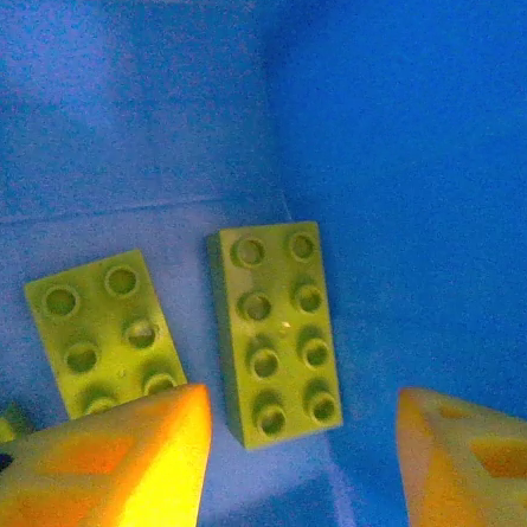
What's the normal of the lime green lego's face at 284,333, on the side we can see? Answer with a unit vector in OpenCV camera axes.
[0.28, -0.01, -0.96]
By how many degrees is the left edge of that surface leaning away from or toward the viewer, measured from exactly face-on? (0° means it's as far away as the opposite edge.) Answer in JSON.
{"direction": "toward", "degrees": 19}
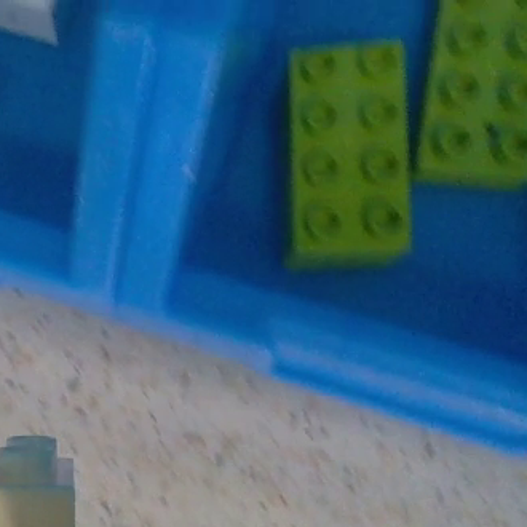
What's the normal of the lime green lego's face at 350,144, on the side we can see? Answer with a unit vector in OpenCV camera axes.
[0.11, -0.27, -0.96]
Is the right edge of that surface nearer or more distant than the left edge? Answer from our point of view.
More distant.
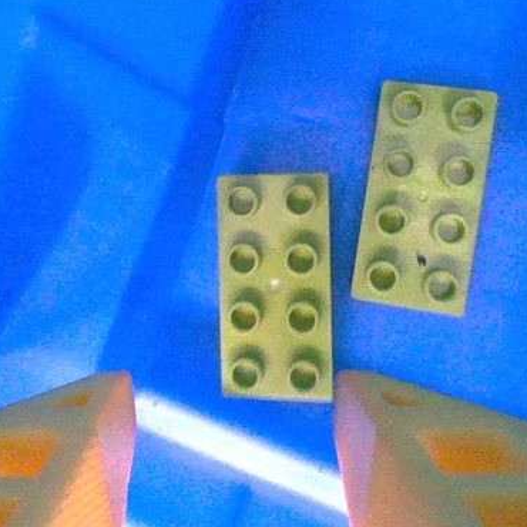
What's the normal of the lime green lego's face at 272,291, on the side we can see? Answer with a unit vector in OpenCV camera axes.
[-0.11, 0.12, -0.99]
